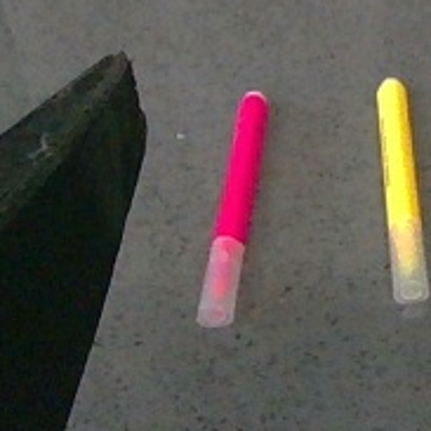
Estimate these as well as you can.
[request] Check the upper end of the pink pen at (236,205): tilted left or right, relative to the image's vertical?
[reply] right
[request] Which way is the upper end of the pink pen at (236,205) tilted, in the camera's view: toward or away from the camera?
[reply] away from the camera
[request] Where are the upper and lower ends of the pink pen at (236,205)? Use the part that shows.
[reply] (257,92) and (213,327)
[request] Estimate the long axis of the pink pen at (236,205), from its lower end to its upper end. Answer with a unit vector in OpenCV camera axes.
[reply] [0.14, -0.79, 0.59]
